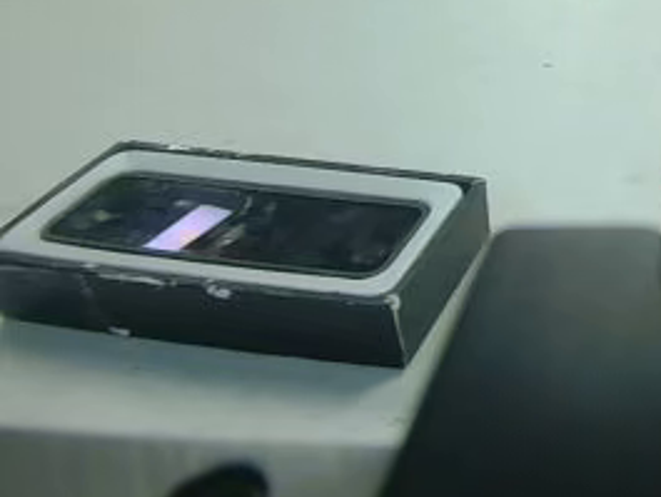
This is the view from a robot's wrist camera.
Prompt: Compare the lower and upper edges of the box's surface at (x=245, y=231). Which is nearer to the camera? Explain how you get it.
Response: Normal (right, down, forward): (-0.23, -0.77, -0.60)
Result: Lower.

